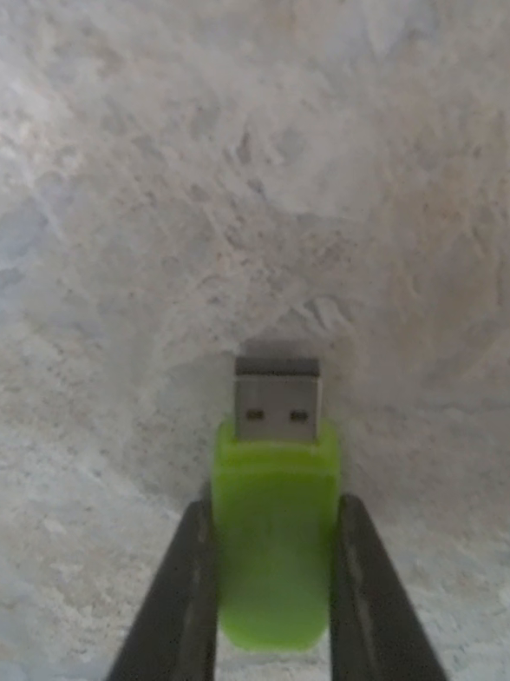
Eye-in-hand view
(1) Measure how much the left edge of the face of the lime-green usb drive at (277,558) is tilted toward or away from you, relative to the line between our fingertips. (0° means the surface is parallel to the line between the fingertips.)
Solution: 0 deg
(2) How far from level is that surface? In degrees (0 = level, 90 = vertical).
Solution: 14 deg
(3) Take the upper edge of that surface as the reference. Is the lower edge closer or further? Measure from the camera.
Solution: Further
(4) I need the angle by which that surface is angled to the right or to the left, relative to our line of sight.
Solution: 0 deg
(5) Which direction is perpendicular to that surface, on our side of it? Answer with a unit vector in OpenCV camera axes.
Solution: (-0.03, 0.44, -0.90)
